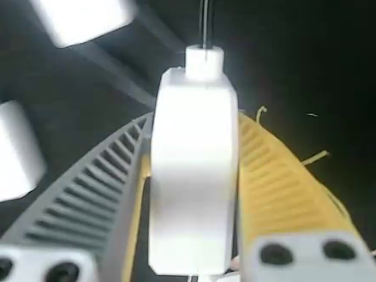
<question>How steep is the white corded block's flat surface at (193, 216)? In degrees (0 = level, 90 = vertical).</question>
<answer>8 degrees</answer>
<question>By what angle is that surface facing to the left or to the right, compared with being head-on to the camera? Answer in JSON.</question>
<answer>{"direction": "left", "degrees": 7}</answer>
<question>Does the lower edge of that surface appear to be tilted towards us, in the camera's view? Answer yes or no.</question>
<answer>no</answer>
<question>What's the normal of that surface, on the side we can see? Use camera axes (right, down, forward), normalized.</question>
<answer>(-0.11, 0.41, -0.91)</answer>
